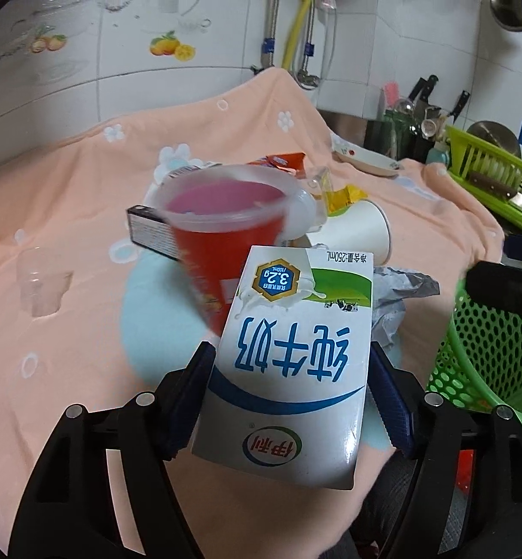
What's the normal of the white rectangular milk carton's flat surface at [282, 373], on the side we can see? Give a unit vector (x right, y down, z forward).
[-0.21, -0.53, -0.82]

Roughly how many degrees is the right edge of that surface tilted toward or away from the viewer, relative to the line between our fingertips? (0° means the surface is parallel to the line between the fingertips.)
Toward the viewer by 8°.

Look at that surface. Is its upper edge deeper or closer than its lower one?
Deeper.

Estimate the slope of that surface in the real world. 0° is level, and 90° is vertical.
20°.

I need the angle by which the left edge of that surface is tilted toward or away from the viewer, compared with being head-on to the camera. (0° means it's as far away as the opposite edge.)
Away from the viewer by 9°.

